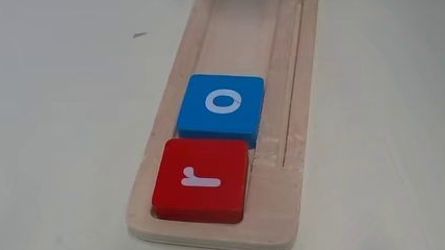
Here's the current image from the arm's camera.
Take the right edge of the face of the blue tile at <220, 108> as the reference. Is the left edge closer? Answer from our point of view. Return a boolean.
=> false
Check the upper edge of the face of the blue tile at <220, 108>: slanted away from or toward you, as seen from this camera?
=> away
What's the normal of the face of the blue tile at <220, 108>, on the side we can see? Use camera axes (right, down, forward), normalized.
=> [-0.10, -0.70, -0.71]
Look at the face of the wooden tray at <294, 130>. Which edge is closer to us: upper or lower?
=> lower
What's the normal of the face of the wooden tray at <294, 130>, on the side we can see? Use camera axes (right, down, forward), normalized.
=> [-0.10, -0.71, -0.69]
